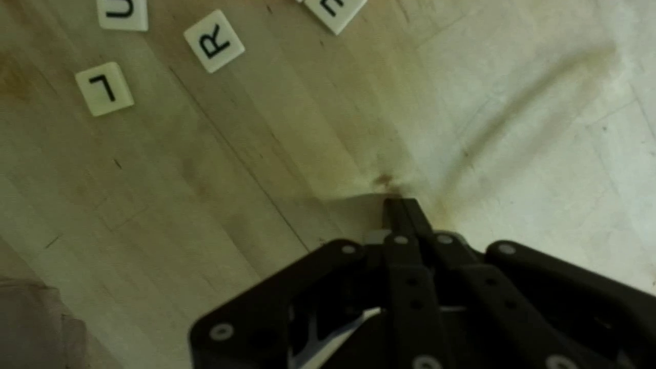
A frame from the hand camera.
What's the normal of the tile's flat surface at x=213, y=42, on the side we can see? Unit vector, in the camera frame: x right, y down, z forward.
x=0.01, y=0.25, z=-0.97
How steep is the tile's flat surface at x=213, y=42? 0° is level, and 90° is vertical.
2°
